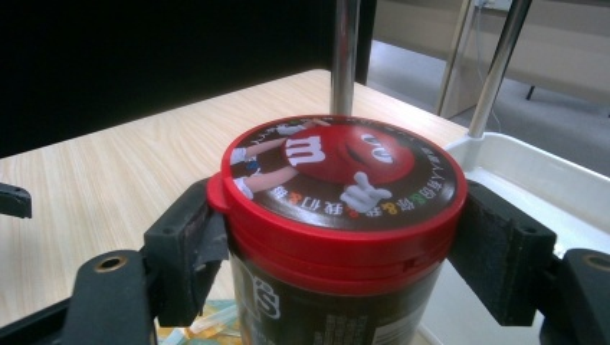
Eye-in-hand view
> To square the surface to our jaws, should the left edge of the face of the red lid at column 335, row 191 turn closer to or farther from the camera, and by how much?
turn it 2 degrees farther from the camera
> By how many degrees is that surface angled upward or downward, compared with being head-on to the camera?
51 degrees upward
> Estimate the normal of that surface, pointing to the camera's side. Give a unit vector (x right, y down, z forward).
[0.05, -0.81, -0.58]
